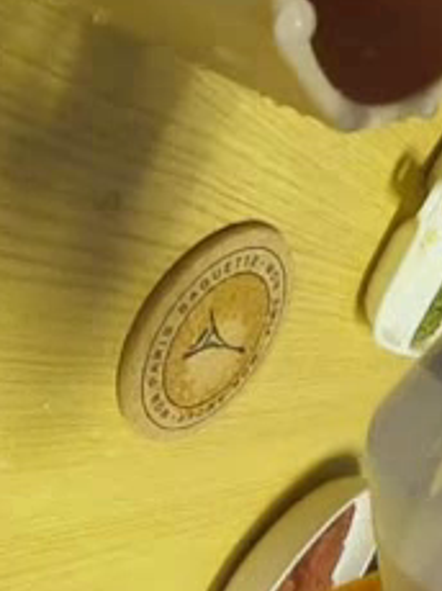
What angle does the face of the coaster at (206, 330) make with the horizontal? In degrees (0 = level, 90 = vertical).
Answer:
2 deg
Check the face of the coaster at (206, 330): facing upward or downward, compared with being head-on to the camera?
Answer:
Downward
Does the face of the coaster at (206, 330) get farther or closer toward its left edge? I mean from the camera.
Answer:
Closer
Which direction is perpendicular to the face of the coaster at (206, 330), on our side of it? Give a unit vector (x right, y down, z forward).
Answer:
(0.77, 0.36, -0.52)
